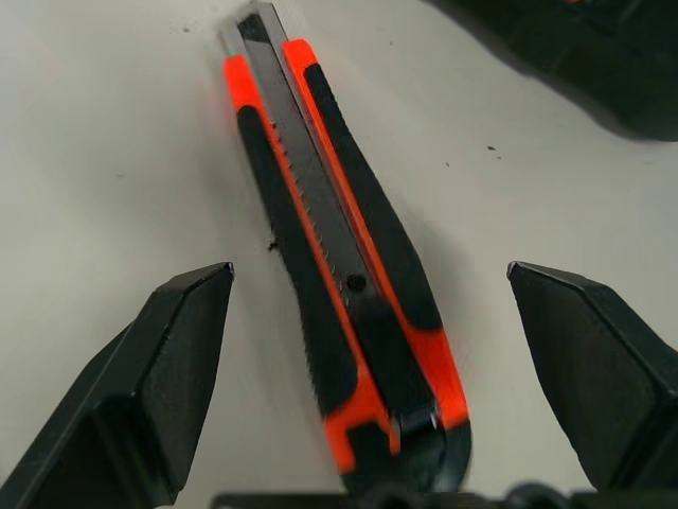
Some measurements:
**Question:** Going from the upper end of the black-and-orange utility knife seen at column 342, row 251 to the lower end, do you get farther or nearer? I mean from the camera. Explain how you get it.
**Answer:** Ends: lower column 436, row 496; upper column 246, row 5
Axis, upper to lower (right, down, forward): x=0.34, y=0.89, z=-0.29
Result: nearer

